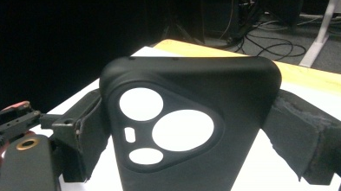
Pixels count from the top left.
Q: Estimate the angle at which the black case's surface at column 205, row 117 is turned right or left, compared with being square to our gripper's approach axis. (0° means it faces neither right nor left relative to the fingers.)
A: 3 deg right
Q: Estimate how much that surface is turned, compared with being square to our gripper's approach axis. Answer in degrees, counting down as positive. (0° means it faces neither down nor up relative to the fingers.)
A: 8
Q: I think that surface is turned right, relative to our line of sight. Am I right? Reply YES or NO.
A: YES
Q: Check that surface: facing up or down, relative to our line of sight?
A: down
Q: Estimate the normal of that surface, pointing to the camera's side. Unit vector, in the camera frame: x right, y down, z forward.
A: [0.07, 0.48, -0.87]
